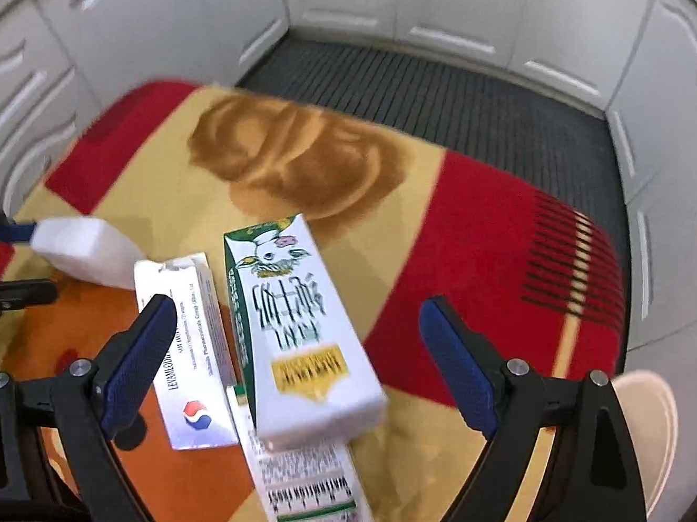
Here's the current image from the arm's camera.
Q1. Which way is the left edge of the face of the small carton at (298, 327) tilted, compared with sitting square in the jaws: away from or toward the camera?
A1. away from the camera

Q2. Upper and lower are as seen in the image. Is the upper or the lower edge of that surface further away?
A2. the upper edge

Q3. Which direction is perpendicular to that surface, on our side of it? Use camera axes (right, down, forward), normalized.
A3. (-0.03, -0.70, -0.72)

